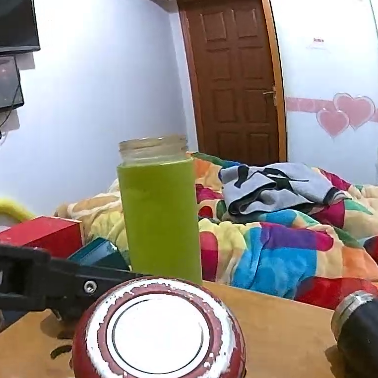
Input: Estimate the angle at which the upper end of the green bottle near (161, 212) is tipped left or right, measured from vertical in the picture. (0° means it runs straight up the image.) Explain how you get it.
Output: Ends: upper (149, 136); lower (172, 288)
Result: 9 degrees left.
